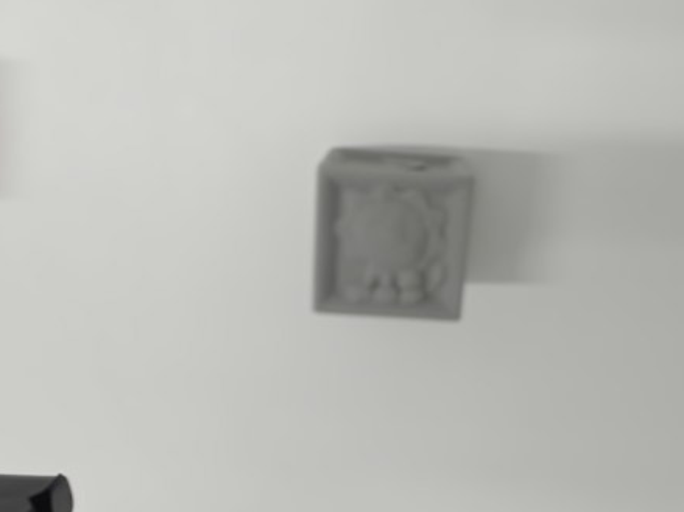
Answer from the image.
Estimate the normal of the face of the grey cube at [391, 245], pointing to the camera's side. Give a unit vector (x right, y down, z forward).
[-0.06, 0.25, -0.97]

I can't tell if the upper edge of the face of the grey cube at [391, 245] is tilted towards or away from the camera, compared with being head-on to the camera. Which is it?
Towards the camera

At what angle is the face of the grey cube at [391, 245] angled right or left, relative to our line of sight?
0°

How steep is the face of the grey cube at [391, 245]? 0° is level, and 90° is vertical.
1°

